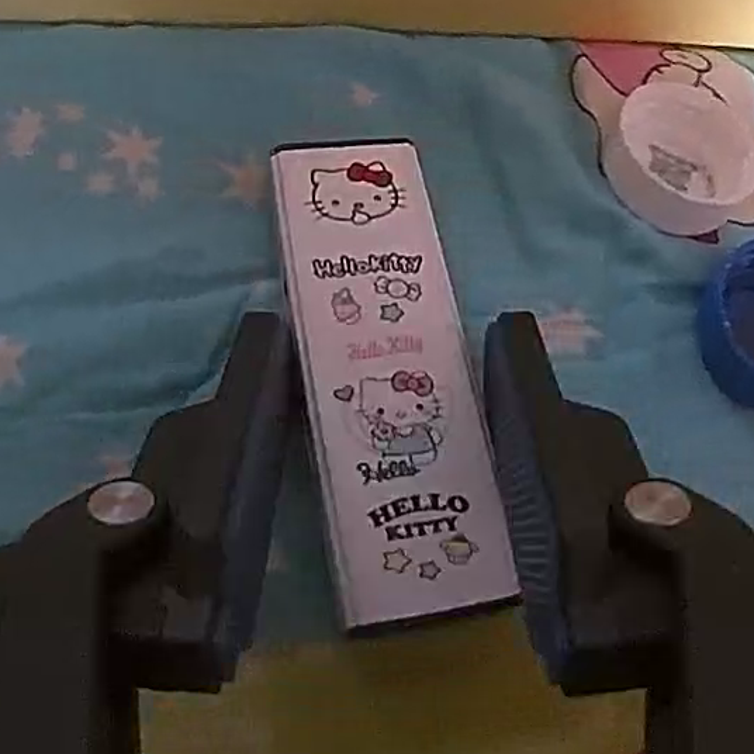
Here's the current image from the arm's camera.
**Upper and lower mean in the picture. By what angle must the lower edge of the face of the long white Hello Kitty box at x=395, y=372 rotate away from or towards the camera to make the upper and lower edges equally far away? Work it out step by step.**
Normal (right, down, forward): [0.13, -0.39, -0.91]
Result: turn it 23 degrees away from the camera

